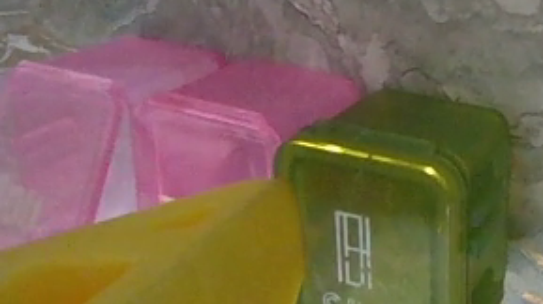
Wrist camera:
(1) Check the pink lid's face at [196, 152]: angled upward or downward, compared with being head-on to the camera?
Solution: downward
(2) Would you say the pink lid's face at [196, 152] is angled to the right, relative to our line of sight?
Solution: nope
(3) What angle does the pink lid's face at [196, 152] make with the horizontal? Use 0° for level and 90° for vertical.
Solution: 4°
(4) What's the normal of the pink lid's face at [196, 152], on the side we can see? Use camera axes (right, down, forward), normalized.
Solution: (-0.63, 0.35, -0.70)
